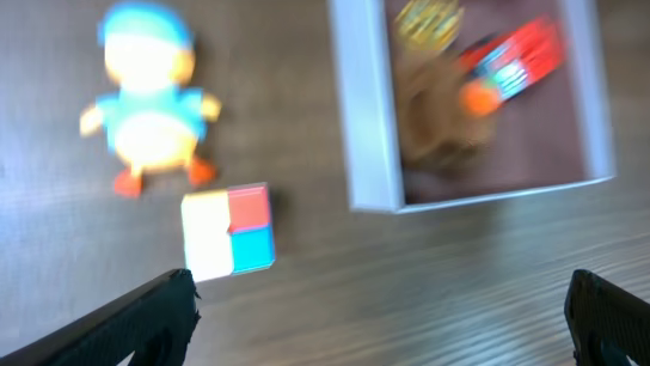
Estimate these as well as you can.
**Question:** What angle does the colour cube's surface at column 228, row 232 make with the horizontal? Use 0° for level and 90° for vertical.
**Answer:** 1°

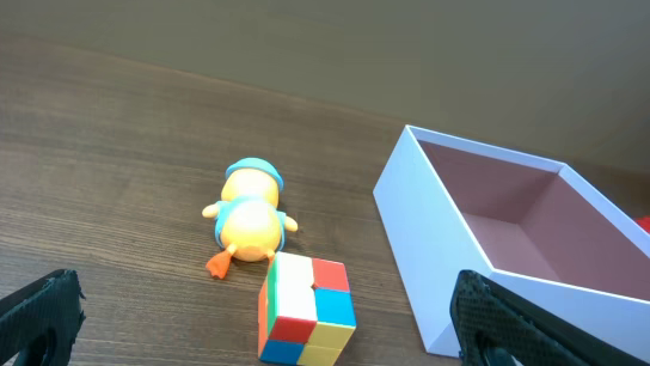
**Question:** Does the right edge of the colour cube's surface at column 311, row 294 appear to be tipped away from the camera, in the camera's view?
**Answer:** yes

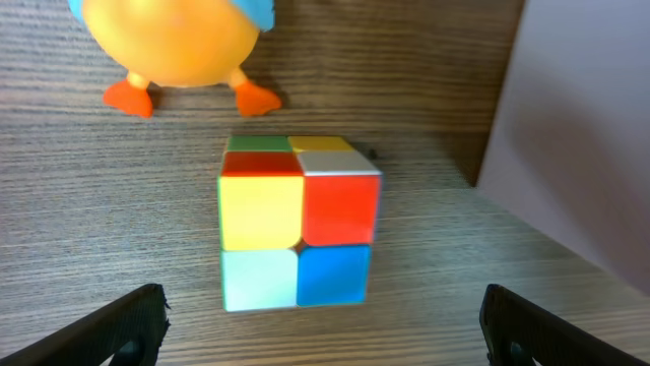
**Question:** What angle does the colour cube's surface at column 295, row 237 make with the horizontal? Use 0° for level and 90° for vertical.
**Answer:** 1°

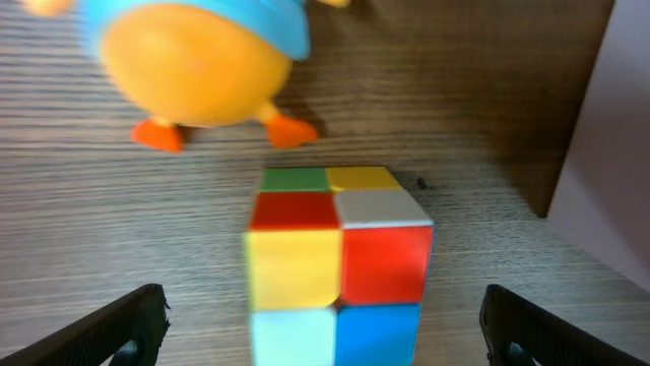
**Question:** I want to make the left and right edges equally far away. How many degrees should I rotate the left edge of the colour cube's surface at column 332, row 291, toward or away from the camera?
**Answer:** turn it away from the camera by 6°

